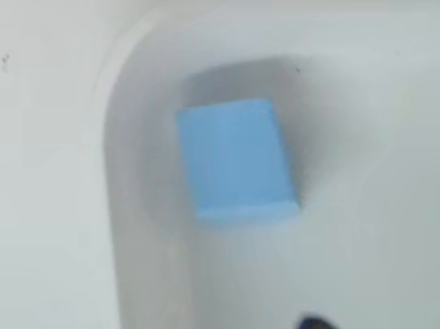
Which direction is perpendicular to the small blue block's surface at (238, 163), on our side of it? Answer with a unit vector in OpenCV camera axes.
[-0.14, -0.23, -0.96]

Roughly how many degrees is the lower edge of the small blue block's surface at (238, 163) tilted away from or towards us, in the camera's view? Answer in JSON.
{"direction": "towards", "degrees": 14}

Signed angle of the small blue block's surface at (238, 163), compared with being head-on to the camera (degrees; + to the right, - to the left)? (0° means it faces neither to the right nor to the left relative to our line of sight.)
-7

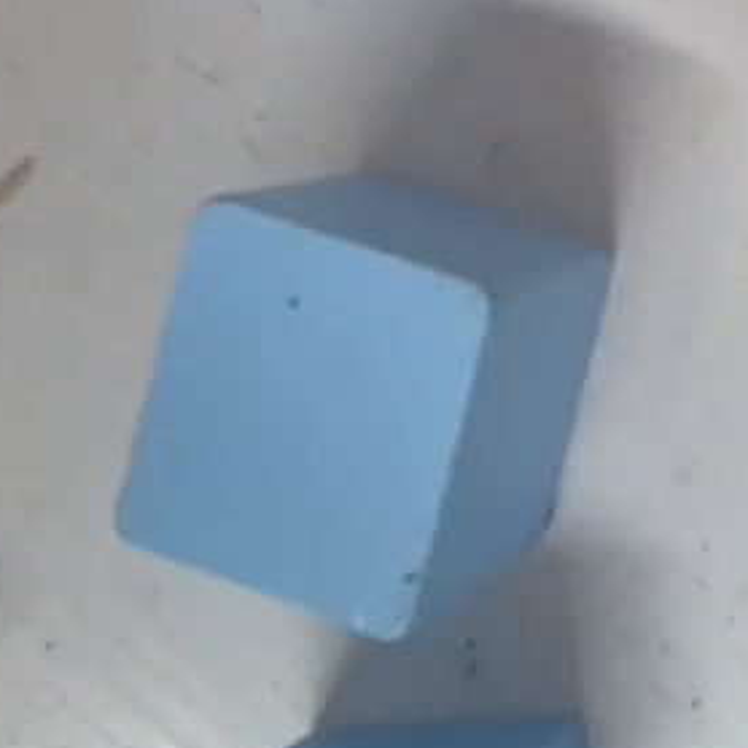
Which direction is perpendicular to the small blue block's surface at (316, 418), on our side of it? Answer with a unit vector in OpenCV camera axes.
[-0.44, 0.15, -0.89]

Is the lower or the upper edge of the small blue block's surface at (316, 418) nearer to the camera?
Upper.

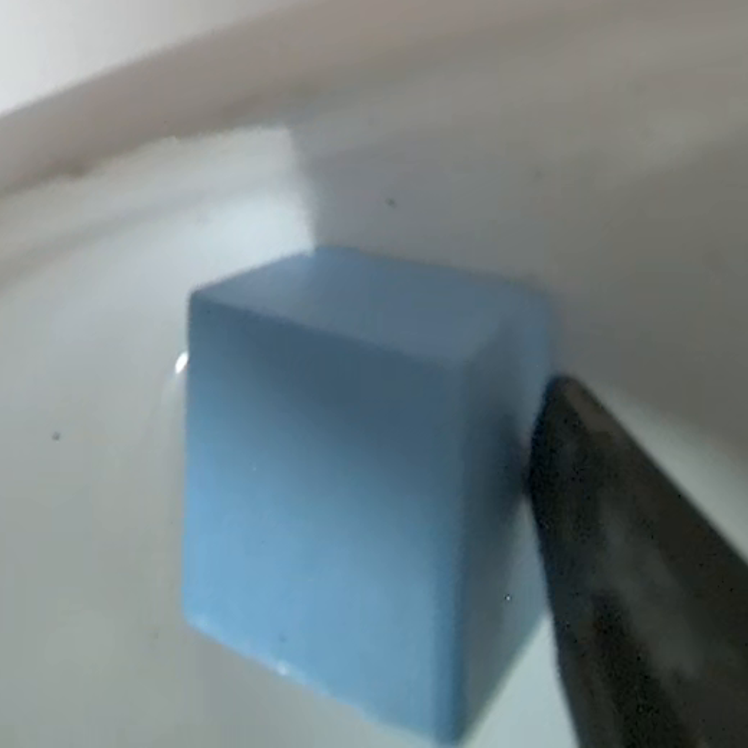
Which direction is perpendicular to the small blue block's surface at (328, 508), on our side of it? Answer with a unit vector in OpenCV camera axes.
[-0.39, 0.23, -0.89]

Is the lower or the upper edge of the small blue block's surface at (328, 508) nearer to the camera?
Upper.

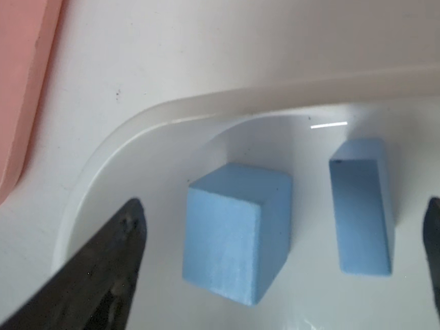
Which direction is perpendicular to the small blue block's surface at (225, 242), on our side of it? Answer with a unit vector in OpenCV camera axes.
[-0.56, 0.17, -0.81]

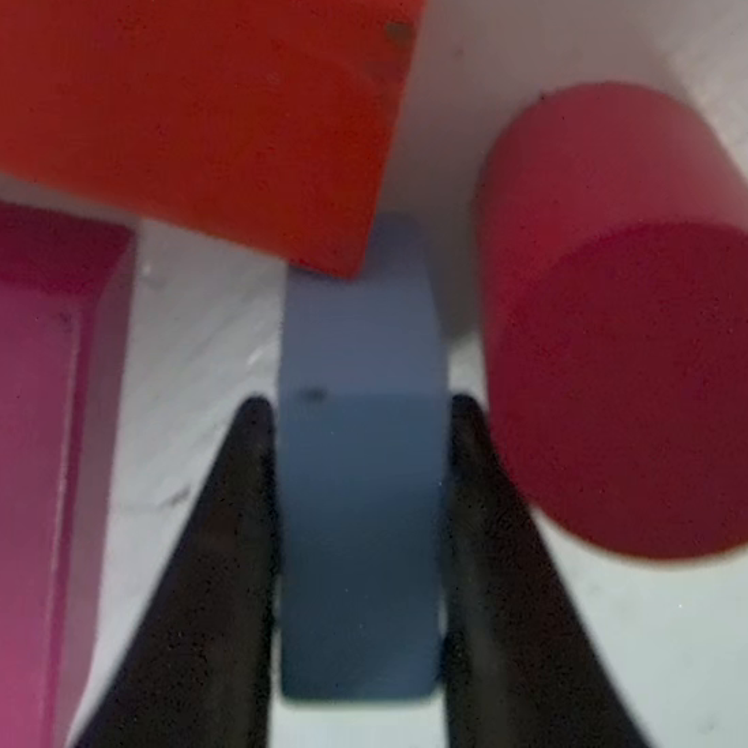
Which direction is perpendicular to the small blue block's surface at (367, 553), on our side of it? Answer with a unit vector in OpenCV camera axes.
[0.04, 0.50, -0.87]

